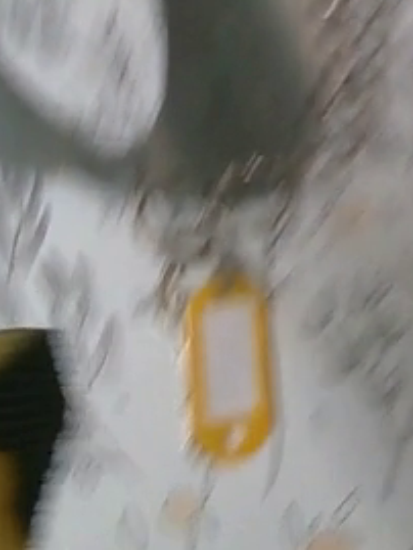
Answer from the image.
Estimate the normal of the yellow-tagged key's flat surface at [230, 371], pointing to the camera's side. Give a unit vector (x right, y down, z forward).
x=0.02, y=0.02, z=-1.00
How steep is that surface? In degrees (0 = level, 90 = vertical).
0°.
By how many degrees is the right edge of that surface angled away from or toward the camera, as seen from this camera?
3° away from the camera.
